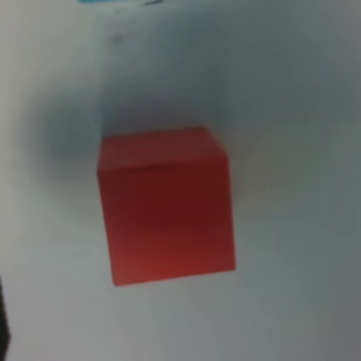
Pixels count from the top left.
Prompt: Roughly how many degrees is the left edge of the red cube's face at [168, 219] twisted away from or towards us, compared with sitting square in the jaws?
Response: towards by 6°

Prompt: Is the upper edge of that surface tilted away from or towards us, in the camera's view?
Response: towards

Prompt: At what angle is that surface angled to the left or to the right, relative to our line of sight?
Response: right by 8°

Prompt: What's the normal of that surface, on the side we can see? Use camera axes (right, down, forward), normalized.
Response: x=0.14, y=0.33, z=-0.93

